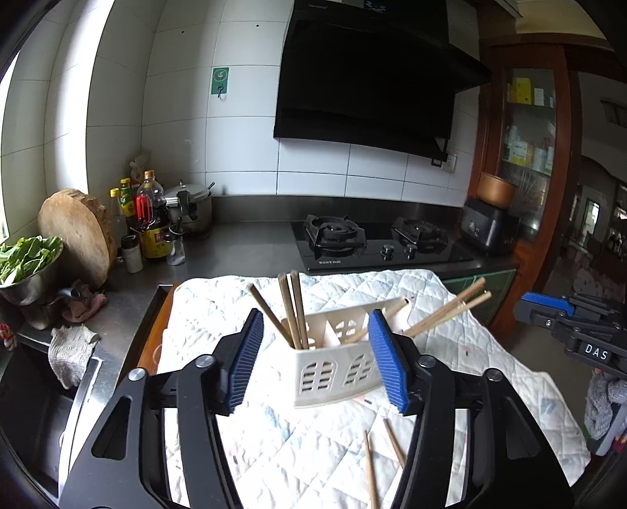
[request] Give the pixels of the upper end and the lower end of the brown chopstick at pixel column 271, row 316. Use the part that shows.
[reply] column 248, row 284 and column 294, row 346
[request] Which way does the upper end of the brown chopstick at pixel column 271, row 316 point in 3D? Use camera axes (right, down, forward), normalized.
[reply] x=-0.34, y=-0.76, z=-0.55
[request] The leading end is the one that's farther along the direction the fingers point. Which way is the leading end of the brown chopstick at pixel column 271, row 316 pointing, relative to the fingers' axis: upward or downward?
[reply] Downward.
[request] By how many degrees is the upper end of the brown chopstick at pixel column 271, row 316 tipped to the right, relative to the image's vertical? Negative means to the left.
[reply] -37
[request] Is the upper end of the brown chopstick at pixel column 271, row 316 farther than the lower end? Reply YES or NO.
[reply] NO
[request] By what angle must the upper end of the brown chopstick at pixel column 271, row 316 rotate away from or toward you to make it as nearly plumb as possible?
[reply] Turn it 7° away from me.
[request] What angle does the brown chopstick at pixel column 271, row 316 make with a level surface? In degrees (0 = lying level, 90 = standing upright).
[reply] 64°.
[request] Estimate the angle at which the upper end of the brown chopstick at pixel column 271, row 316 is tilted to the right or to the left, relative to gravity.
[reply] 25° to the left.
